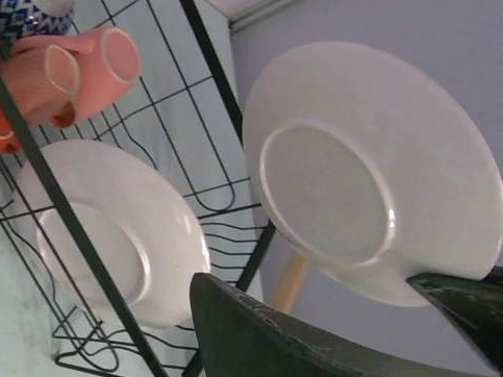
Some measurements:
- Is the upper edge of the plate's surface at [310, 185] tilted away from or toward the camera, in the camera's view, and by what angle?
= 22 deg toward the camera
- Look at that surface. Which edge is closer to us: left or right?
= the right edge
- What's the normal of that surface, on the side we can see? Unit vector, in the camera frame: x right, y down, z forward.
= [-0.60, 0.32, -0.73]
